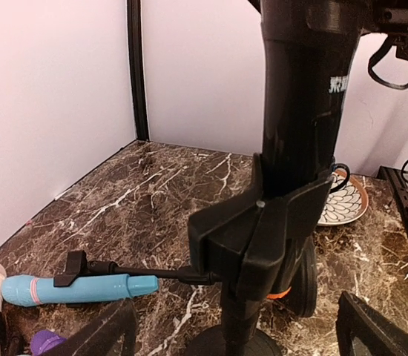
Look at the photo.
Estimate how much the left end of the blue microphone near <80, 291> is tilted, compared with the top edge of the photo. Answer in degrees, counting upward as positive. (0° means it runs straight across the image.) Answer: -2
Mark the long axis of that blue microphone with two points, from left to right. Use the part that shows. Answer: <1, 291> and <158, 284>
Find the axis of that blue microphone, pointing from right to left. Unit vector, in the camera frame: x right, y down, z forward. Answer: x=-0.99, y=0.12, z=-0.11
